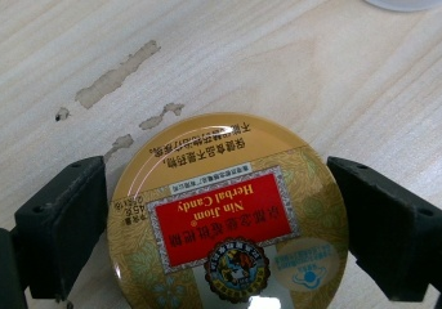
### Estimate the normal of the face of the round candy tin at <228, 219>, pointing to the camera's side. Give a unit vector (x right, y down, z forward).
x=0.08, y=-0.10, z=-0.99

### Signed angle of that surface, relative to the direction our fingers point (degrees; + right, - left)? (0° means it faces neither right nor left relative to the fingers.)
-2

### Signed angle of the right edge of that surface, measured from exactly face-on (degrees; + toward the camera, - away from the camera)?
-6

